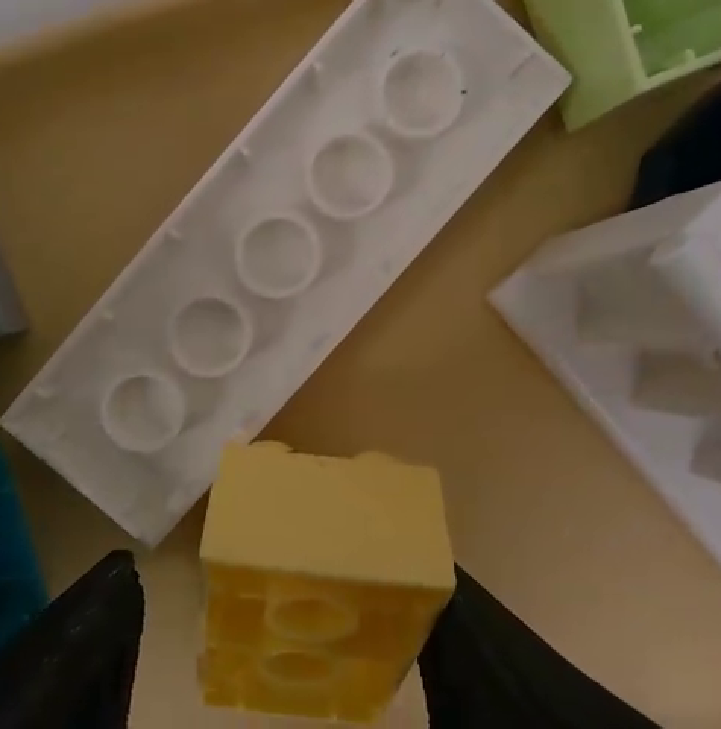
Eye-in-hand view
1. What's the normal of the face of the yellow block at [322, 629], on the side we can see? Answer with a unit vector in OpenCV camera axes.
x=0.04, y=0.58, z=-0.81
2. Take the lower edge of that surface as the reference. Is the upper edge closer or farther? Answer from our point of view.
closer
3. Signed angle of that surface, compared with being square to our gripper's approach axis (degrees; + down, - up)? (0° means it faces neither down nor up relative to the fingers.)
10
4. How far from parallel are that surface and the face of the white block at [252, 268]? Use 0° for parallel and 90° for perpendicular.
31°
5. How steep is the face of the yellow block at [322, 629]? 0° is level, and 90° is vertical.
29°
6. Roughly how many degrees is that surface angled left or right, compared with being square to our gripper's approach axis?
left by 5°
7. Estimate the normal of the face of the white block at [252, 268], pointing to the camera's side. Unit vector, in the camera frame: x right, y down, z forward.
x=0.15, y=0.09, z=-0.98
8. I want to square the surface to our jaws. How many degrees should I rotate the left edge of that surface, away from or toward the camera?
0°
